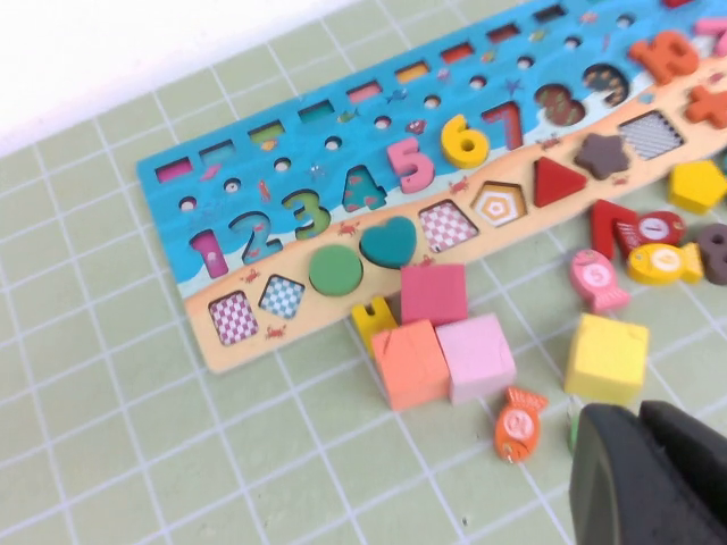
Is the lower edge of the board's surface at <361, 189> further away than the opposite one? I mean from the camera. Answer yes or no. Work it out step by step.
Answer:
Normal (right, down, forward): [-0.09, -0.46, -0.88]
Result: No
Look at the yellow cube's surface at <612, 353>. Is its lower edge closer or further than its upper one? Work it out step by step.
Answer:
Normal (right, down, forward): [-0.12, -0.47, -0.87]
Result: Closer
